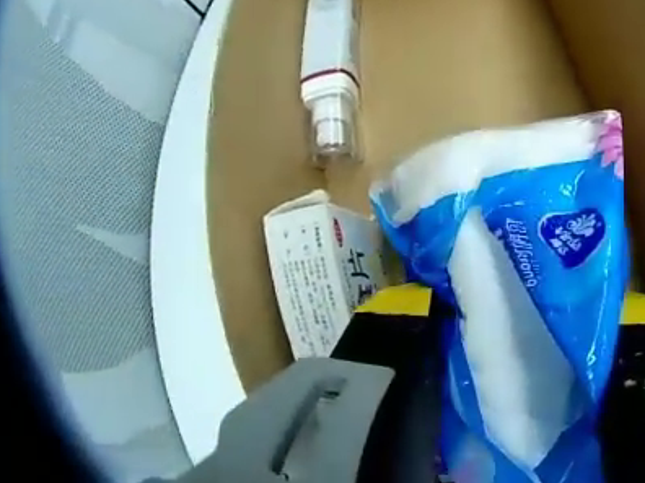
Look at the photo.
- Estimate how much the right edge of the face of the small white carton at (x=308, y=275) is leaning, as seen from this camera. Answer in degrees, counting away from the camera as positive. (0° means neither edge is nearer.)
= -31
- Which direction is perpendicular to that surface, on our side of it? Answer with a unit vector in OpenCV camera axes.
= (-0.48, -0.01, -0.88)
